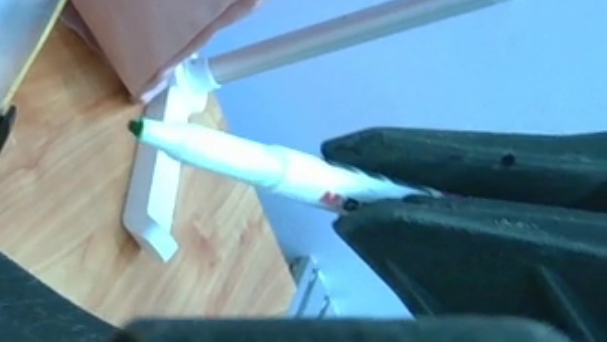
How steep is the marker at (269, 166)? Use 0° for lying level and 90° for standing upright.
37 degrees
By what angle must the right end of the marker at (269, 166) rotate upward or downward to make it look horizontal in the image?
turn it 14 degrees upward
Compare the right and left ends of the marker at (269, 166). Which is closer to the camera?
the left end
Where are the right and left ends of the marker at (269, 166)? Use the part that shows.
(435, 209) and (127, 130)
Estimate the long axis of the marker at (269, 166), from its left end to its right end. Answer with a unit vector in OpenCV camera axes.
x=0.84, y=0.22, z=0.50
